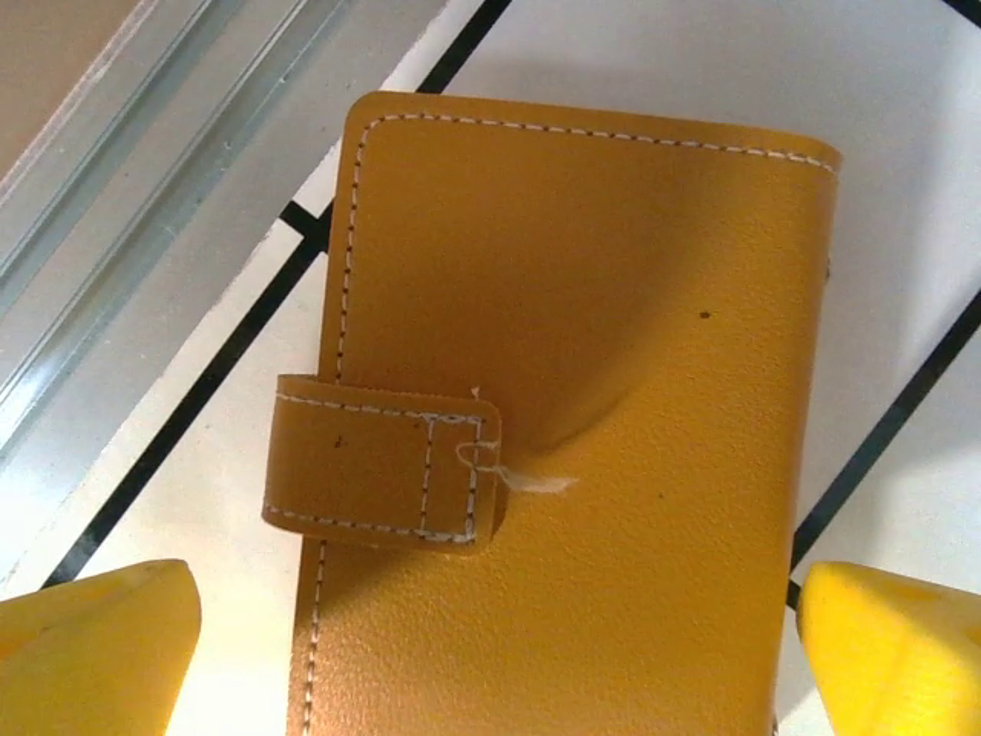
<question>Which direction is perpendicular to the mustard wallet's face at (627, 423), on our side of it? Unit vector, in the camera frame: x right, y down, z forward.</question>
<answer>(0.01, 0.03, -1.00)</answer>
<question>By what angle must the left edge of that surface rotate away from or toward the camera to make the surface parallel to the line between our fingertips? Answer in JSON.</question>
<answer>{"turn": "away", "degrees": 1}</answer>
